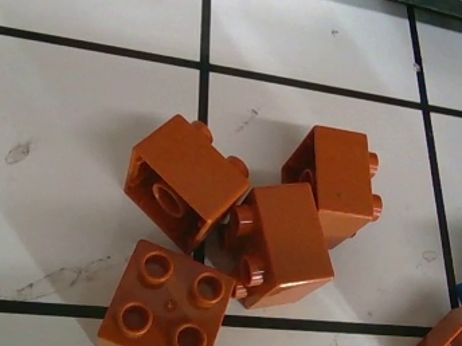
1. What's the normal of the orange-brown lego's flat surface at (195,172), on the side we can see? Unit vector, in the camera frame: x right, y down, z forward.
x=0.22, y=-0.43, z=-0.87
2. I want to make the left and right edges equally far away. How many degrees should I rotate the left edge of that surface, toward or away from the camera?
turn it 10° away from the camera
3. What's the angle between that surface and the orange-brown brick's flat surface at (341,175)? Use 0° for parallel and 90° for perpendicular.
3°
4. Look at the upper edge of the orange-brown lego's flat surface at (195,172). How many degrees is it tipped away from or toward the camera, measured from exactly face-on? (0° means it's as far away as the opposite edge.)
26° away
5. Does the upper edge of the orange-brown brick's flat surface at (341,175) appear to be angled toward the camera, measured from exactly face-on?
no
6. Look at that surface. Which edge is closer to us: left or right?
left
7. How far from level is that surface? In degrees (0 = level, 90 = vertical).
0°
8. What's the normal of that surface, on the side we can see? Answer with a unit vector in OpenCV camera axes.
x=0.27, y=-0.45, z=-0.85
